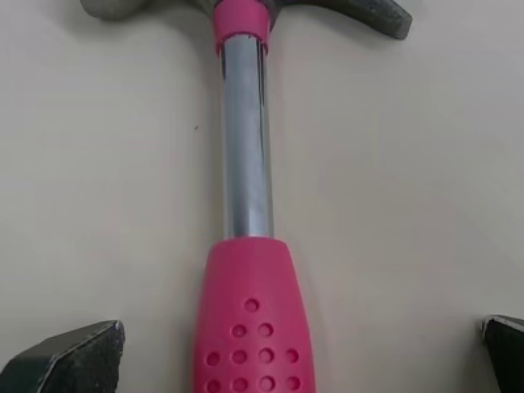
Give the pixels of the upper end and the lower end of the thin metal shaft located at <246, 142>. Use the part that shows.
<242, 35> and <249, 237>

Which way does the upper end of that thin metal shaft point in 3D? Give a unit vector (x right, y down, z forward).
x=-0.03, y=-0.92, z=0.39

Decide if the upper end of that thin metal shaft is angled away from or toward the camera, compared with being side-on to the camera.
away

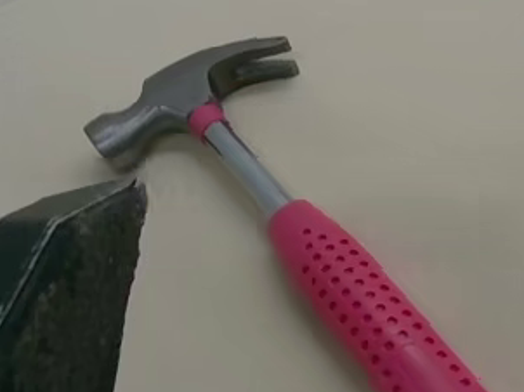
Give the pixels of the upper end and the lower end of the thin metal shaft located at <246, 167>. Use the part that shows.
<211, 125> and <280, 208>

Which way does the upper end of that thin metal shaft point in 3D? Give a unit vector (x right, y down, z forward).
x=-0.55, y=-0.67, z=0.51

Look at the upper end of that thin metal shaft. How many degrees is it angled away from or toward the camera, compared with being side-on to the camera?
away by 33 deg

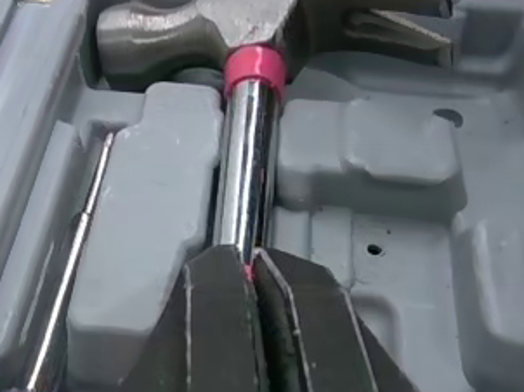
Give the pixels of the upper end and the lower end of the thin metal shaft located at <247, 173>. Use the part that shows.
<260, 80> and <234, 261>

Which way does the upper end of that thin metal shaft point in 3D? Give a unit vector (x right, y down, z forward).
x=0.10, y=-0.82, z=0.57

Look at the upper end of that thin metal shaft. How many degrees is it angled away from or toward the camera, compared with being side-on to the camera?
away by 37 deg

